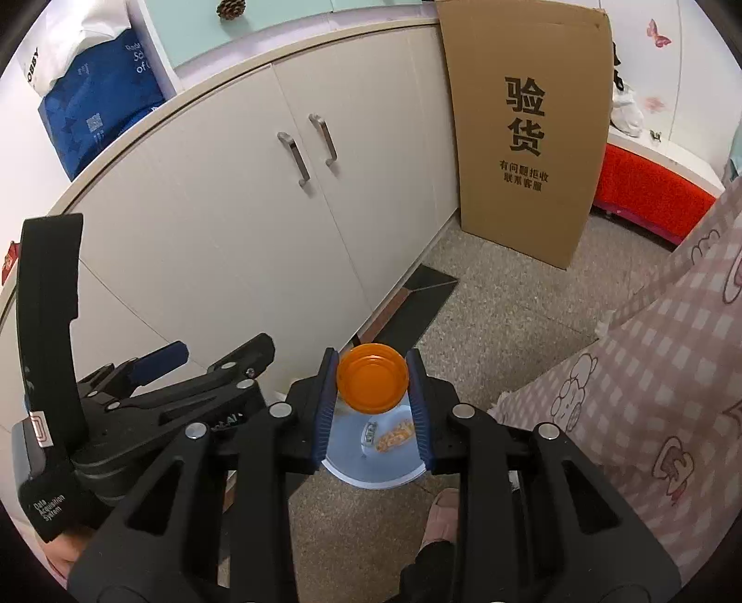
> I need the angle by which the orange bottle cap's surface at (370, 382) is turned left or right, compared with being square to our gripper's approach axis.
Right by 1 deg
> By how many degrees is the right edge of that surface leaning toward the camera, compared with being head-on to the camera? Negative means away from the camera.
0
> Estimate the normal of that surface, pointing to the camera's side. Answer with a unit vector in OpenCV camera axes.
[0.01, -0.26, -0.97]
